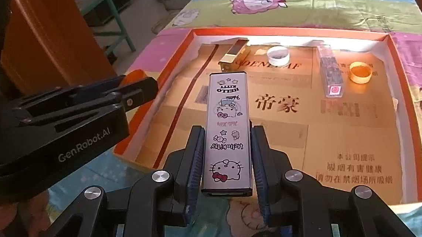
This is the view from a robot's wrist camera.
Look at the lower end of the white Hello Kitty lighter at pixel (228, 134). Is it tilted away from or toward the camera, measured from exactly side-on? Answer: Toward.
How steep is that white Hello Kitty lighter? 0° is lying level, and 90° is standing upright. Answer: 4 degrees.
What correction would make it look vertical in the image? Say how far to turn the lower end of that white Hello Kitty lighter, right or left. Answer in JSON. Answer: {"turn": "right", "degrees": 1}
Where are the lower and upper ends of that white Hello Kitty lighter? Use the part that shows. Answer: (227, 196) and (229, 72)
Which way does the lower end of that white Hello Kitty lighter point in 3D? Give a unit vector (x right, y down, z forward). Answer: x=-0.06, y=0.85, z=-0.53
